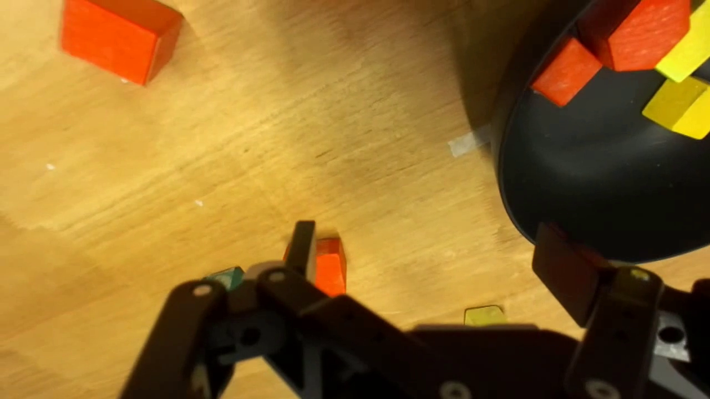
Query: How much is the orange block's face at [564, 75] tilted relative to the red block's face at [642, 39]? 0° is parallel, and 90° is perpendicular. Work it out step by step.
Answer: Normal (right, down, forward): x=0.10, y=0.70, z=-0.71
Other normal: x=0.05, y=0.69, z=-0.72
Result: 3°
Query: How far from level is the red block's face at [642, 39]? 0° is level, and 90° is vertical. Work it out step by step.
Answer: Normal (right, down, forward): x=0.05, y=0.69, z=-0.72
Up: x=0.04, y=0.60, z=-0.80
Result: 7°
